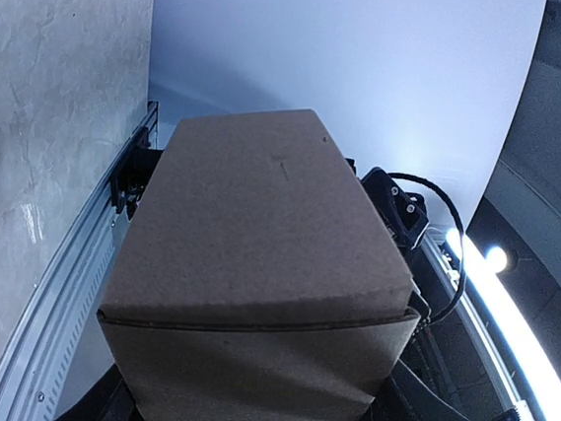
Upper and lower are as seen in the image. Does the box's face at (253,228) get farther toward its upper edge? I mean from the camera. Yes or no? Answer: yes
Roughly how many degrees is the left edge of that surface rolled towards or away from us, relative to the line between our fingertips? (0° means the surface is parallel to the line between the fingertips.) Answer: 1 deg away
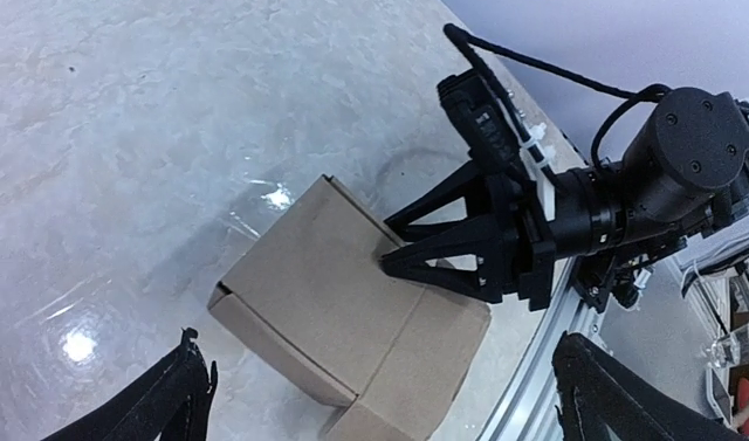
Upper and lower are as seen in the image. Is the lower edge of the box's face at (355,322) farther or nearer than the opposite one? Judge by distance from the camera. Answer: nearer
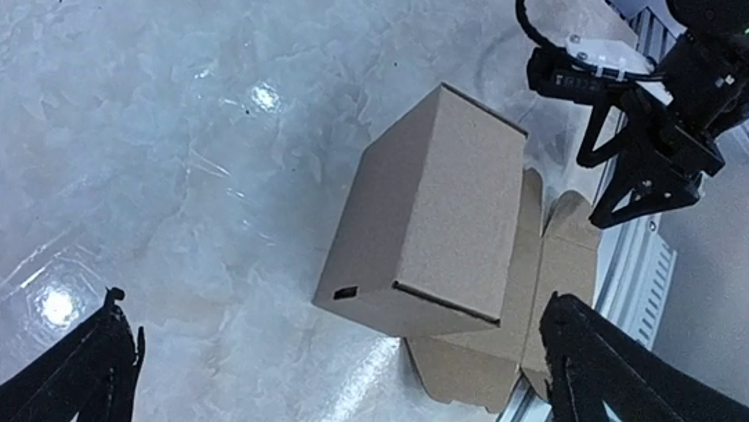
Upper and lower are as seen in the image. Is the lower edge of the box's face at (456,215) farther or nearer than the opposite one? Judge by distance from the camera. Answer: nearer
